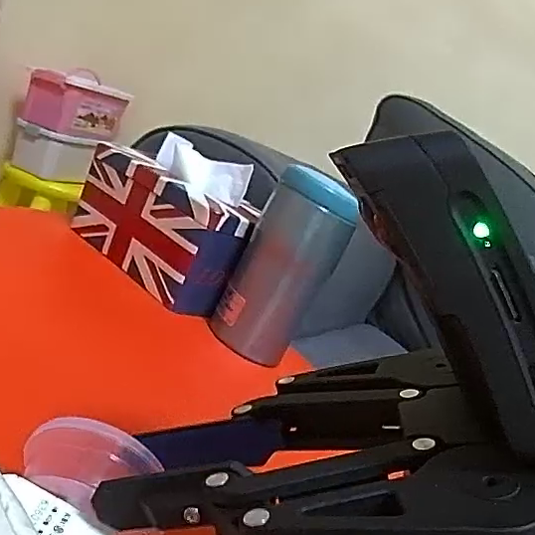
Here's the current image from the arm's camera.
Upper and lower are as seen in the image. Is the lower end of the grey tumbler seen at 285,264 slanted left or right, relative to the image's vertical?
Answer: Left.
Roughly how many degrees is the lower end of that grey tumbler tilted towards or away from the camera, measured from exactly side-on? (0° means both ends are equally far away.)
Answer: Away from the camera by 11°.
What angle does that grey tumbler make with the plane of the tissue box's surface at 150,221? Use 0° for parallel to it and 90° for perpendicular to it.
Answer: 1°.
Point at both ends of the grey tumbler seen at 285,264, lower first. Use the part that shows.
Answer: 238,353 and 329,176
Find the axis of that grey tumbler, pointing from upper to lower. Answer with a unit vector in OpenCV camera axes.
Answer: x=-0.46, y=0.86, z=0.21
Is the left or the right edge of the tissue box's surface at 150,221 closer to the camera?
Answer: The right edge.
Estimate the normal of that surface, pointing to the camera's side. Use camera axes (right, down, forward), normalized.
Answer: x=-0.60, y=-0.11, z=-0.80
